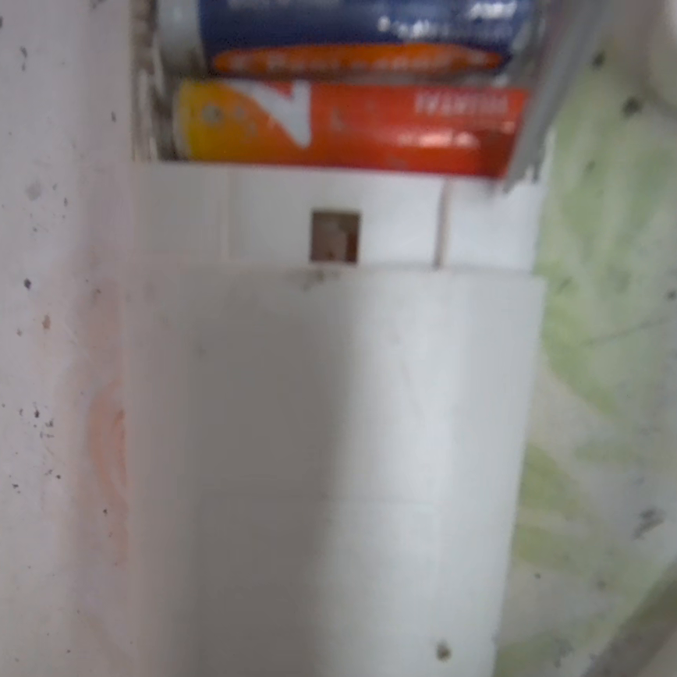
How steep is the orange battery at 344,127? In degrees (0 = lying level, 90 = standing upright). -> 21°
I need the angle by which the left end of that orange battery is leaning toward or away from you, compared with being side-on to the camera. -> Away by 3°
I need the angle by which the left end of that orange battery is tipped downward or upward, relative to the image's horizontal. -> Up by 3°
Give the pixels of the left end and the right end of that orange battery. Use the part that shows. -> 172,119 and 518,135
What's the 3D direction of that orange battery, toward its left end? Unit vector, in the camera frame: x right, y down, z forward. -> x=-1.00, y=-0.07, z=0.03
